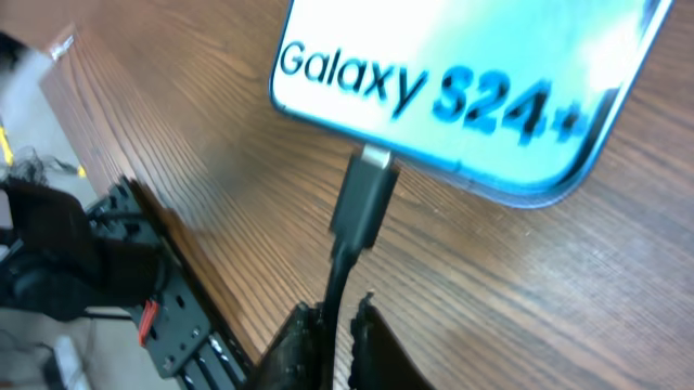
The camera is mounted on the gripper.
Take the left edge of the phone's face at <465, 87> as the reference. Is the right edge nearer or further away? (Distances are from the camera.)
nearer
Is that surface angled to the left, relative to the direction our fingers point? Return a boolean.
true
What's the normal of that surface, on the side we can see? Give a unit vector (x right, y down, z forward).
(-0.47, -0.04, -0.88)
